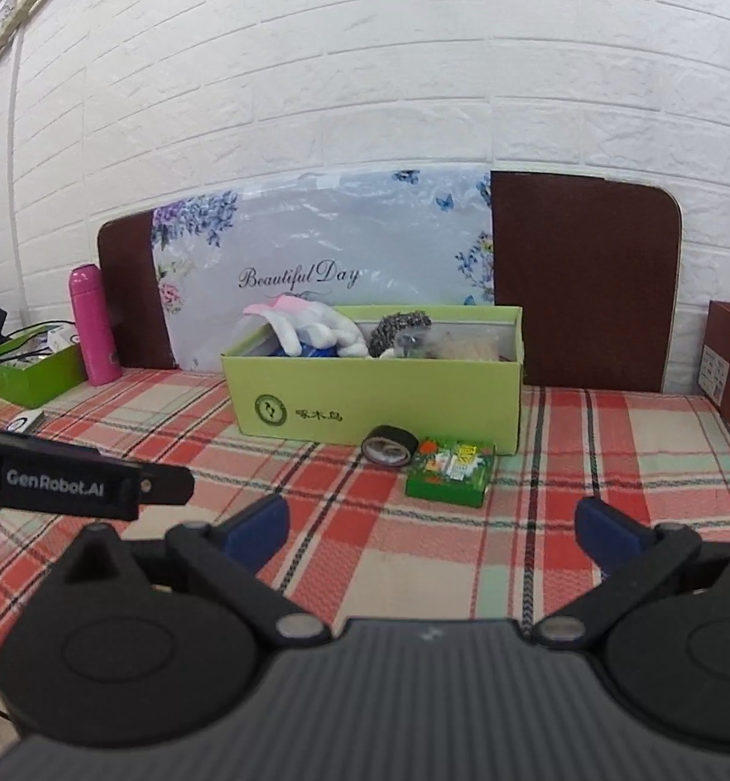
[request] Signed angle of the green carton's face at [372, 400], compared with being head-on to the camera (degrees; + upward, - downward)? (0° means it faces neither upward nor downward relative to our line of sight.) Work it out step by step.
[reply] Normal (right, down, forward): [-0.31, 0.46, -0.83]
Result: -30
